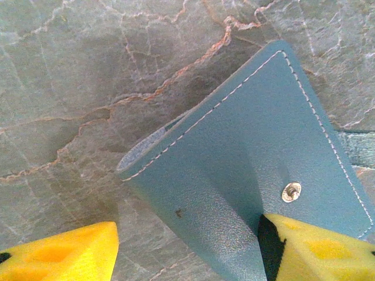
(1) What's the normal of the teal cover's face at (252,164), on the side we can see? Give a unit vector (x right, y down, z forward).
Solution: [0.26, 0.31, -0.91]
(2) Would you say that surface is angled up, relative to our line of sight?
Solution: No.
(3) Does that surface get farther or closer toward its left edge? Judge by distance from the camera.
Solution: Closer.
